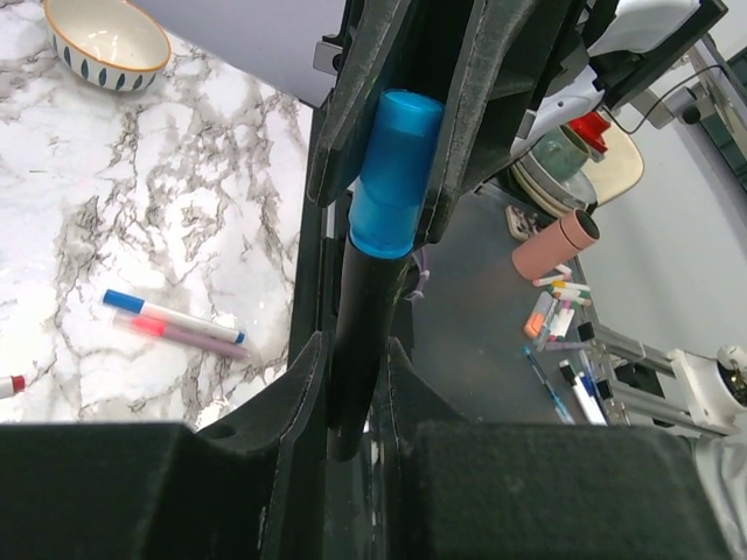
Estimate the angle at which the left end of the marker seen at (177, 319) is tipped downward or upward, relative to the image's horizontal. 18 deg up
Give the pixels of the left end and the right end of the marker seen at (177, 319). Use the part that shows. (104, 295) and (244, 339)
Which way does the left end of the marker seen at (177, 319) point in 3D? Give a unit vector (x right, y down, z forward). x=-0.84, y=-0.35, z=-0.42
